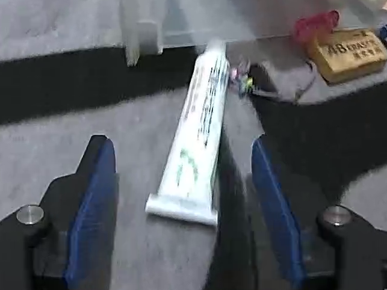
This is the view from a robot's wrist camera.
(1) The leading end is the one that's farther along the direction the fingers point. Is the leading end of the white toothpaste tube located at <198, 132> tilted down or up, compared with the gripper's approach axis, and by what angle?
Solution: 33° up
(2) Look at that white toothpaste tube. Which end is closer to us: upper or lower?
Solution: the lower end
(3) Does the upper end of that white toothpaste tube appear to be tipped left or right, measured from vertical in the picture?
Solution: right
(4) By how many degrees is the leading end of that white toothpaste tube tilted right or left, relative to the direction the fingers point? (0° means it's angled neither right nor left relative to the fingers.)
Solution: 14° right
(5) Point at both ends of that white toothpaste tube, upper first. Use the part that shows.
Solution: <216, 42> and <179, 222>
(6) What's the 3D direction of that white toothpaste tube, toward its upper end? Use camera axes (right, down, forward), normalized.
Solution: [0.18, -0.87, 0.46]
